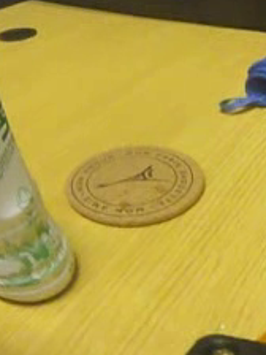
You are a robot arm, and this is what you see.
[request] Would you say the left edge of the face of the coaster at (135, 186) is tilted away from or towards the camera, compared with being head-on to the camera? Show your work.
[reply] Normal (right, down, forward): [-0.19, -0.80, -0.56]
Result: away
